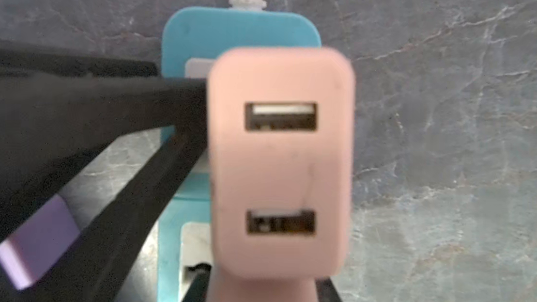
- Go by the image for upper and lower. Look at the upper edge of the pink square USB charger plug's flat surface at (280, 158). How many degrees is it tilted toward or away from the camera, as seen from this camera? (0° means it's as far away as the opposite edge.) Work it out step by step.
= Normal (right, down, forward): [0.00, 0.24, -0.97]
Result: Toward the camera by 15 degrees
